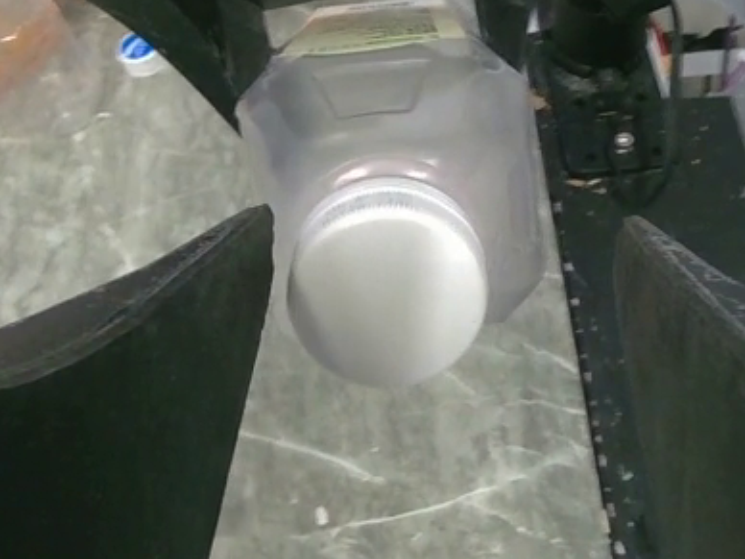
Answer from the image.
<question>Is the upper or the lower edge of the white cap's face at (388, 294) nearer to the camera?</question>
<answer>Upper</answer>
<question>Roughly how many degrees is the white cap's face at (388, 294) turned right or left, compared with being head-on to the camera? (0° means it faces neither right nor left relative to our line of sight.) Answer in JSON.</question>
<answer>{"direction": "left", "degrees": 3}</answer>
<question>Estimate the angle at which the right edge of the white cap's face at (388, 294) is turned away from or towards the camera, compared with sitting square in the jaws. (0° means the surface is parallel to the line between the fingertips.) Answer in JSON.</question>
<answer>{"direction": "away", "degrees": 4}</answer>
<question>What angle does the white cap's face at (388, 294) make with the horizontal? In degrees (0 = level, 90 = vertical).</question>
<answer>49°</answer>
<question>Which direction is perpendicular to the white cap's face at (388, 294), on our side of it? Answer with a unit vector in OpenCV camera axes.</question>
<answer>[-0.06, 0.43, -0.90]</answer>
